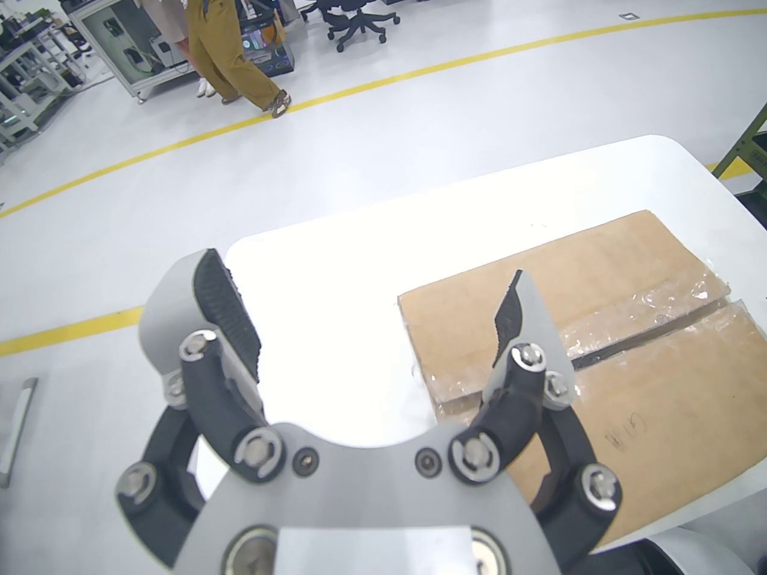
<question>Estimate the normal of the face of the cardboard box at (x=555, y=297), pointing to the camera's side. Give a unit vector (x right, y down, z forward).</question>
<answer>[-0.20, -0.48, -0.86]</answer>
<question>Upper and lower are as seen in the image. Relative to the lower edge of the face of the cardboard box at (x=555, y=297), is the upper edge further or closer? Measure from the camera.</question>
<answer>further</answer>
